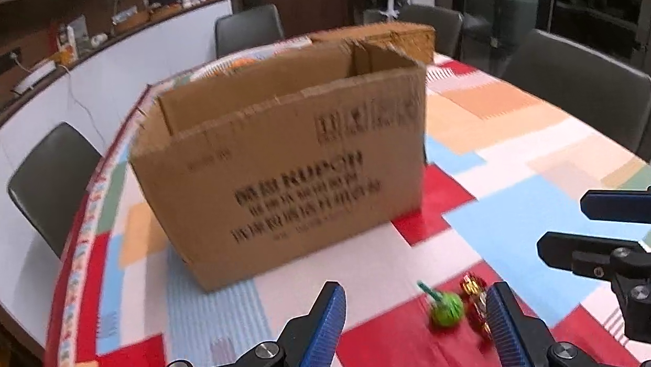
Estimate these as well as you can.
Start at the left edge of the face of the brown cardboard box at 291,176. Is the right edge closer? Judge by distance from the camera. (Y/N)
N
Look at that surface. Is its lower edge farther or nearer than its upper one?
farther
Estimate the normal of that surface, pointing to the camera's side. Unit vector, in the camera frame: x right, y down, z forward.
(0.31, 0.54, -0.78)
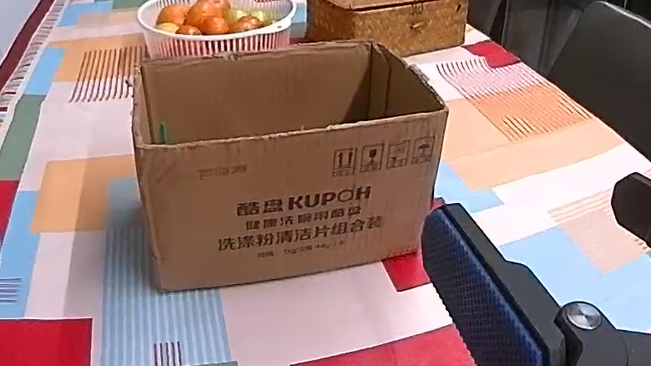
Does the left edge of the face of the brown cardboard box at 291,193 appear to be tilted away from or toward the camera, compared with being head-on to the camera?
toward
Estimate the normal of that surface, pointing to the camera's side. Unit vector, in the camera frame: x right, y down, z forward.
(0.28, 0.62, -0.74)
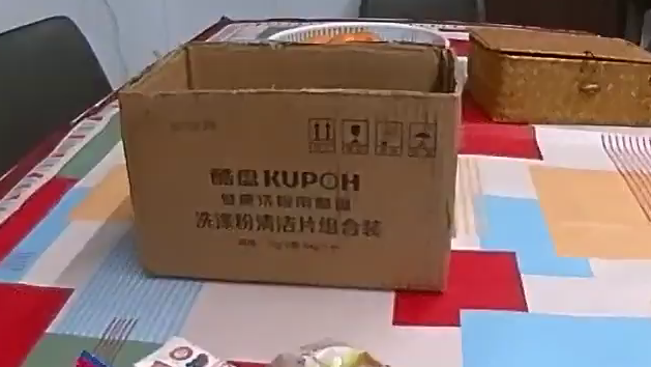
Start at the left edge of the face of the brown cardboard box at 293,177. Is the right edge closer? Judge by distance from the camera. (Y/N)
Y
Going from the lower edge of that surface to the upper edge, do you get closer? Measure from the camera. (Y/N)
Y
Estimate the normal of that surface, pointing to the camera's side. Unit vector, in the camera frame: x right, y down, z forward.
(-0.16, 0.44, -0.88)
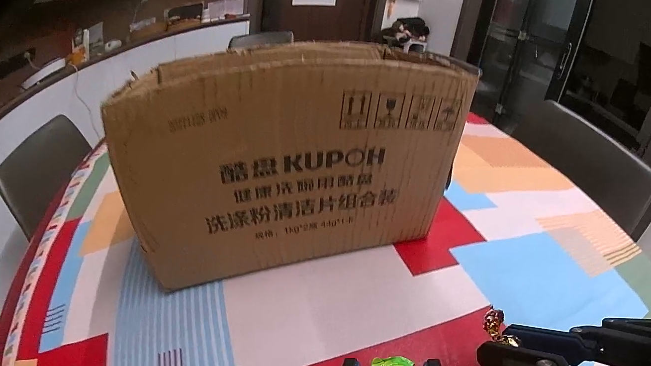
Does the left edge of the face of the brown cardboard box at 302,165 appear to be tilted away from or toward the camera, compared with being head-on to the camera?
toward
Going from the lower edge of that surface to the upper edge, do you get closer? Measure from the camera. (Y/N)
Y
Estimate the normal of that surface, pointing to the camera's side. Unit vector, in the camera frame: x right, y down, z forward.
(0.25, 0.52, -0.82)
